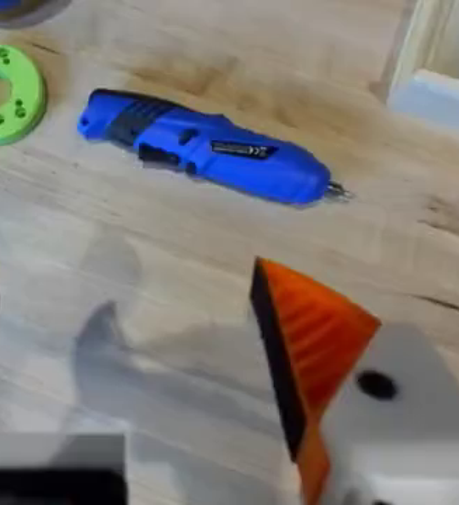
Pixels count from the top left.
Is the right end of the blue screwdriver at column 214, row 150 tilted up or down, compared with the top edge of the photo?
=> down
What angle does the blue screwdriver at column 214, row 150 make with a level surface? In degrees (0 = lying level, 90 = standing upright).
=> 3 degrees
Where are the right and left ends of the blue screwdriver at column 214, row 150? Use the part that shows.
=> column 351, row 199 and column 84, row 104
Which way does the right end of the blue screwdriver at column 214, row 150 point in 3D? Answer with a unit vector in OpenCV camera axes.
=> (0.93, 0.37, 0.05)
